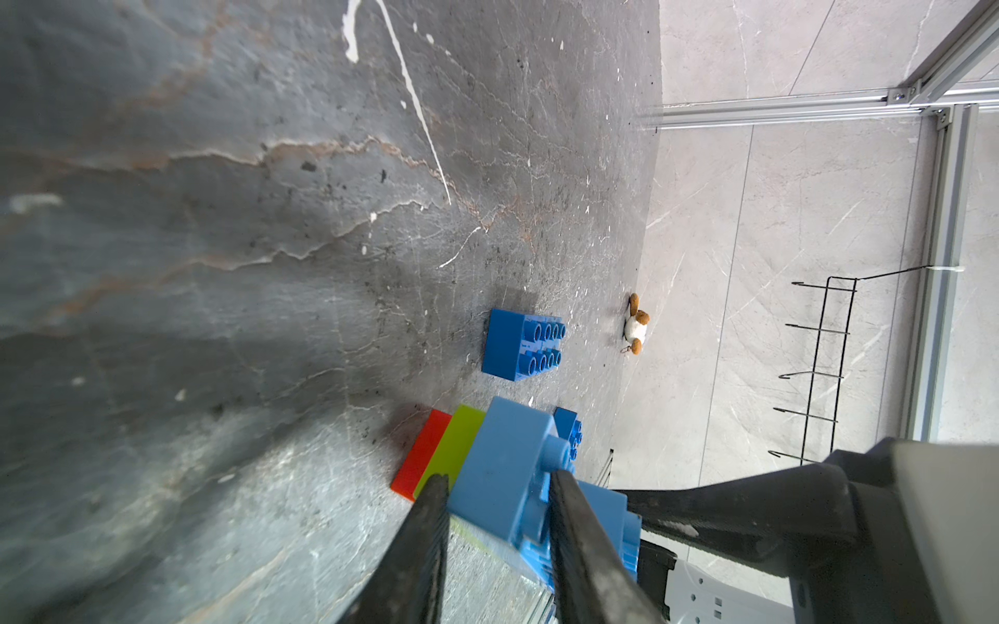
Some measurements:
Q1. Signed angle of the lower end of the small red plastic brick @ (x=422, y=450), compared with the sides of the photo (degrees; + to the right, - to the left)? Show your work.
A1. Ends: lower (x=399, y=494); upper (x=444, y=411)
Result: -28

